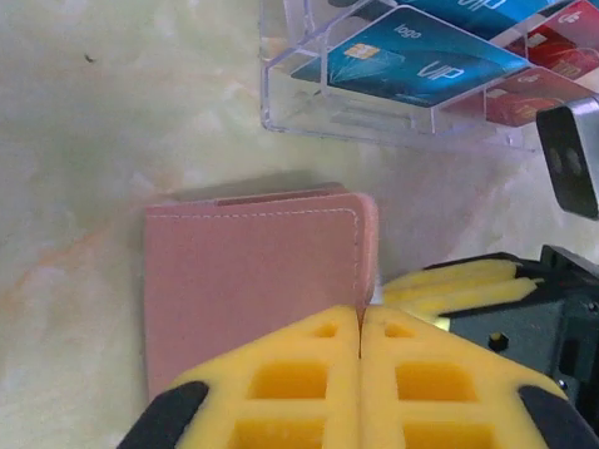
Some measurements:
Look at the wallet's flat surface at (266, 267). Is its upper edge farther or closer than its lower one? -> Closer.
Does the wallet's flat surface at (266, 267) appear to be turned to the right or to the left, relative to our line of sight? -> Left.
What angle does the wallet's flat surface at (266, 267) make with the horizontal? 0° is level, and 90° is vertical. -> 78 deg.
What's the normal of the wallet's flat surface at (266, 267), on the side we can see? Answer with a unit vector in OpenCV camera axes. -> (-0.61, 0.09, -0.79)
